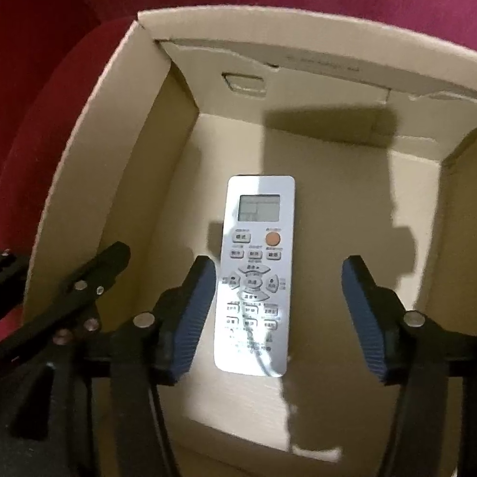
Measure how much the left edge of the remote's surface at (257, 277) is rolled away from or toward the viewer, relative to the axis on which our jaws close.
8° away from the viewer
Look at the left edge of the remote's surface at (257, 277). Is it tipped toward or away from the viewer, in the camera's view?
away from the viewer
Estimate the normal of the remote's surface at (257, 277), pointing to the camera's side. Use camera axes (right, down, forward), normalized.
(-0.27, -0.21, -0.94)
